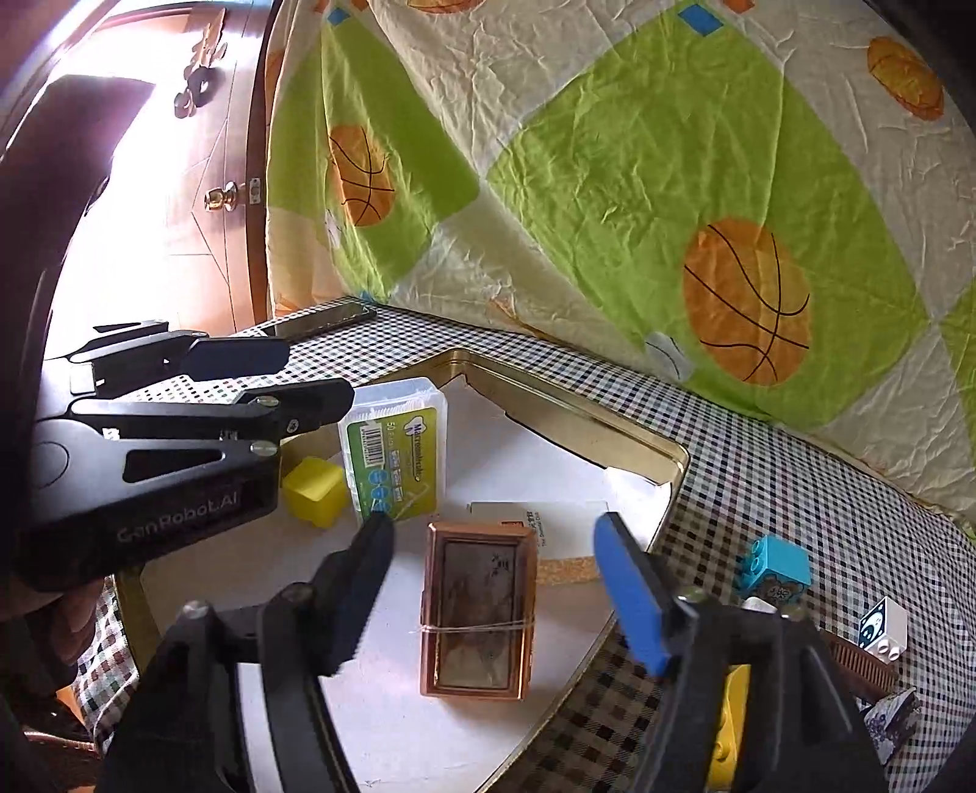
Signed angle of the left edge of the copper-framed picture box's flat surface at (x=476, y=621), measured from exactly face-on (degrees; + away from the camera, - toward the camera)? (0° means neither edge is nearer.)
2
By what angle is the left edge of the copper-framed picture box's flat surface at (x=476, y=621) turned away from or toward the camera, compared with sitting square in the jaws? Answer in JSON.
{"direction": "none", "degrees": 0}
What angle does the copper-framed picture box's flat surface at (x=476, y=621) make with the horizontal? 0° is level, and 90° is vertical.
25 degrees.
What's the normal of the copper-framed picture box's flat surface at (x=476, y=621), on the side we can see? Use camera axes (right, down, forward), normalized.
x=-0.01, y=-0.59, z=-0.81
